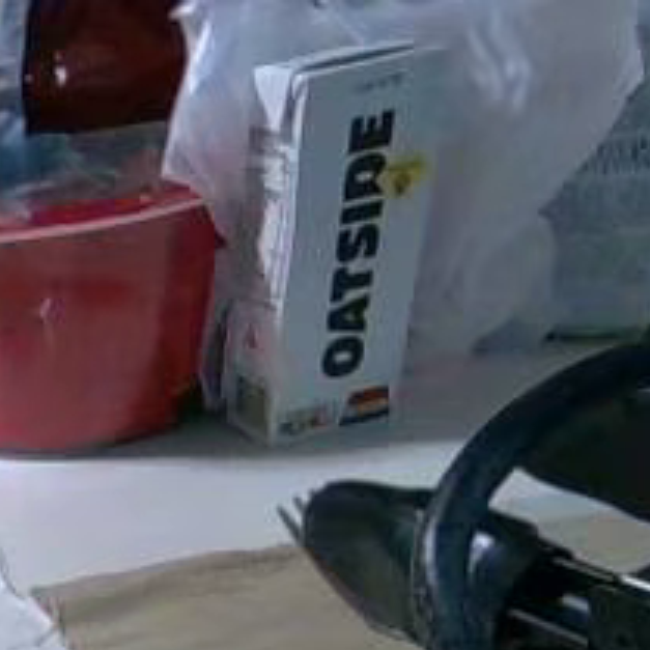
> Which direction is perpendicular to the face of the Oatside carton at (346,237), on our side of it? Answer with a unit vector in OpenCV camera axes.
x=0.51, y=0.28, z=-0.81
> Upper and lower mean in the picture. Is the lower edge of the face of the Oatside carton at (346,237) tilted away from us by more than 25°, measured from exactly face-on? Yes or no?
No.
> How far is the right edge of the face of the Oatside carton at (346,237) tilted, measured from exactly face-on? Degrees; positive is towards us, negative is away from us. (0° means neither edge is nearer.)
-32
